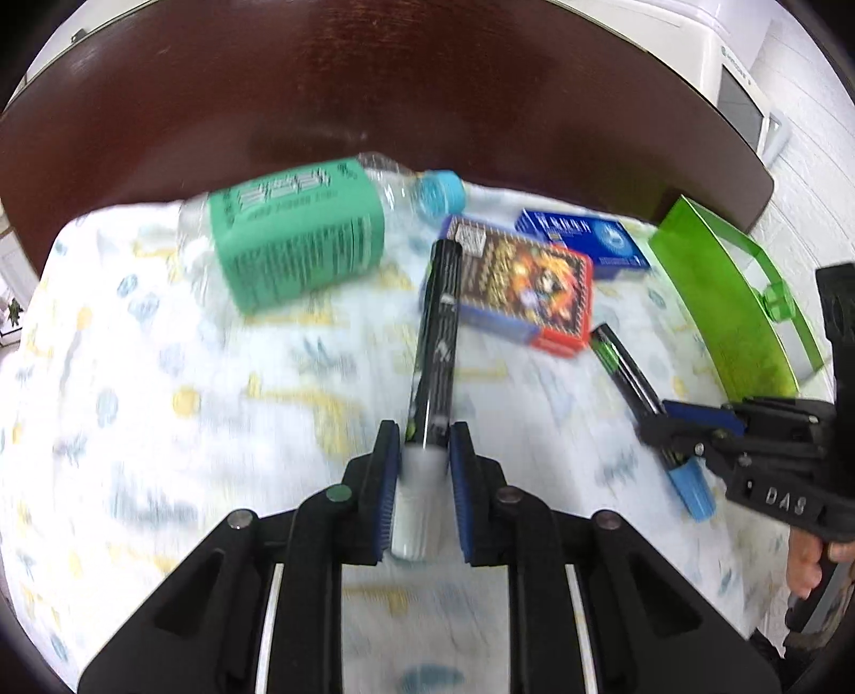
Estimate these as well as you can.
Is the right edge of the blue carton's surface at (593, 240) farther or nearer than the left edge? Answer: farther
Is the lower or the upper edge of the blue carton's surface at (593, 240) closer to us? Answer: lower
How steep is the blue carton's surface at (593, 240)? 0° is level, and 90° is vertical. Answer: 6°
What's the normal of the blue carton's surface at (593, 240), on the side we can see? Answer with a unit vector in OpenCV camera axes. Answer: x=0.18, y=-0.43, z=-0.88
